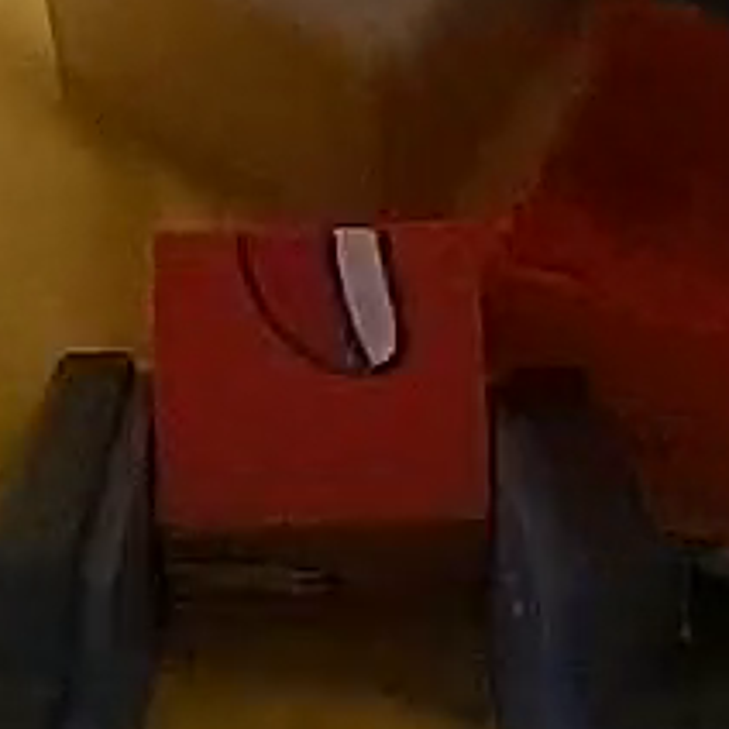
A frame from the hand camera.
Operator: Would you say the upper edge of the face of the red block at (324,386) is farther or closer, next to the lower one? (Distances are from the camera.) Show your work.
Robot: Normal (right, down, forward): x=-0.03, y=-0.45, z=-0.89
Result: farther
